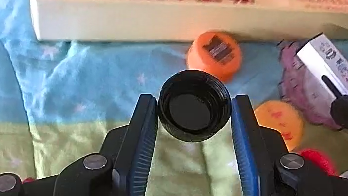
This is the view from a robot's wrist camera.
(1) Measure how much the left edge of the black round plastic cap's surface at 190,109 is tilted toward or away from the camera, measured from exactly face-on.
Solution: toward by 14°
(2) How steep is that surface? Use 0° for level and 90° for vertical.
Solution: 14°
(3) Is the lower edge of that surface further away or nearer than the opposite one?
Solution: nearer
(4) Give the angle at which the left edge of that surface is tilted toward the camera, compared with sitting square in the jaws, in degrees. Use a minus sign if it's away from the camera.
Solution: 14
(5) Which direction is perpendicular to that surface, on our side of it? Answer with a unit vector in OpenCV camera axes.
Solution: [0.19, -0.26, -0.95]
